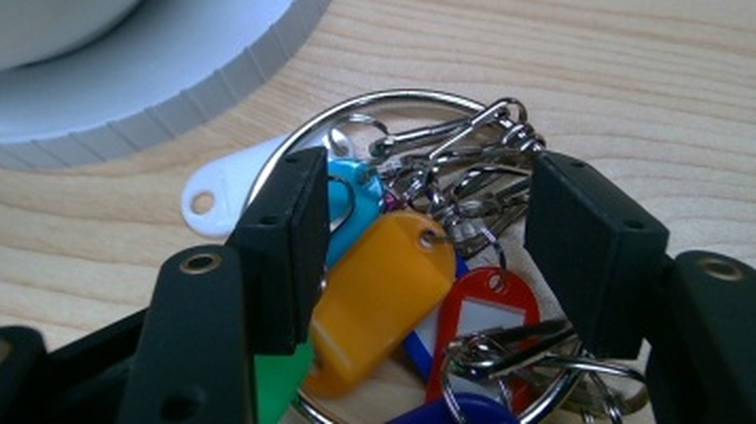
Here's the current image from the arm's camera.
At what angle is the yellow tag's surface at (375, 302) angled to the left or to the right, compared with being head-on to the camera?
Left by 14 degrees

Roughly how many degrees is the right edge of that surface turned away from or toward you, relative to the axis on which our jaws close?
Toward by 12 degrees

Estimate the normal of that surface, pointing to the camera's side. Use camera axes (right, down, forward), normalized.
[-0.23, 0.01, -0.97]

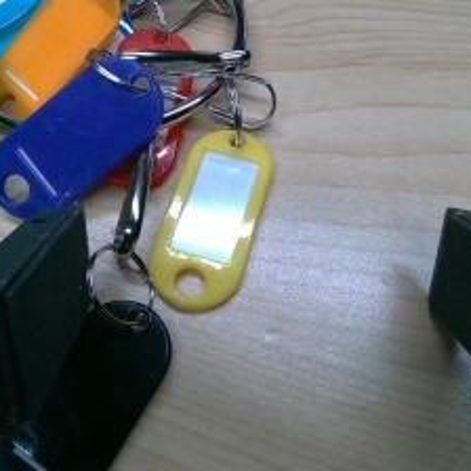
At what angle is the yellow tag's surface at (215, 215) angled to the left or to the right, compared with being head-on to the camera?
0 degrees

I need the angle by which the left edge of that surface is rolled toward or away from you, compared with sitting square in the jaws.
0 degrees

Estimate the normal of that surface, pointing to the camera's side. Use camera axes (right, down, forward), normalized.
[0.04, -0.40, -0.91]

